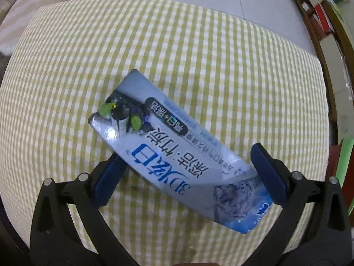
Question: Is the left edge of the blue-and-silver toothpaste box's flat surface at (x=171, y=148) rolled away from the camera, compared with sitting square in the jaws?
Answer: No

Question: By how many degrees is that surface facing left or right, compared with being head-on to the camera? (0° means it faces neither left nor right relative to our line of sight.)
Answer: 5 deg right

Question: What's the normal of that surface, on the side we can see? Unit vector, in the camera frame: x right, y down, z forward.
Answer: (0.12, -0.03, -0.99)

